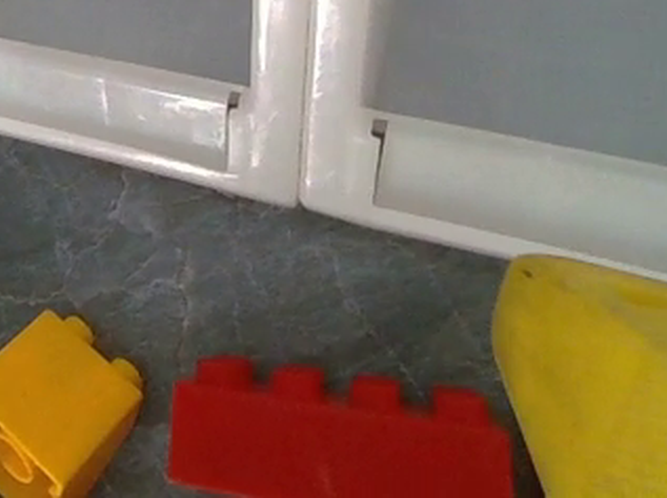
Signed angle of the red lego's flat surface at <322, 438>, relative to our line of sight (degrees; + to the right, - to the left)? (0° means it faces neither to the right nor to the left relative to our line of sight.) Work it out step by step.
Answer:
Normal (right, down, forward): [-0.07, -0.13, -0.99]
Result: -5
